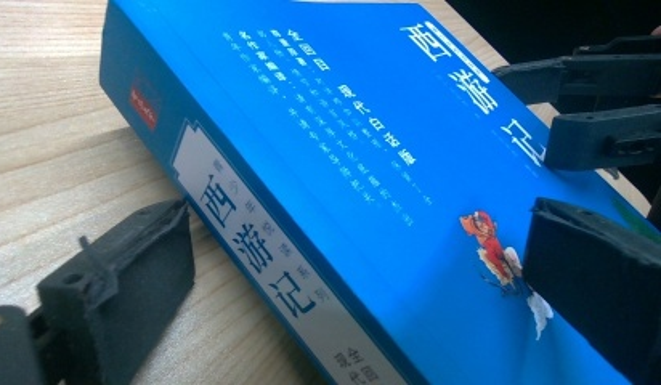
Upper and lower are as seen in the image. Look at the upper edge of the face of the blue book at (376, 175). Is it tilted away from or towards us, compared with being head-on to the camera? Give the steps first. Normal (right, down, forward): [0.49, -0.52, -0.70]
Result: Away from us
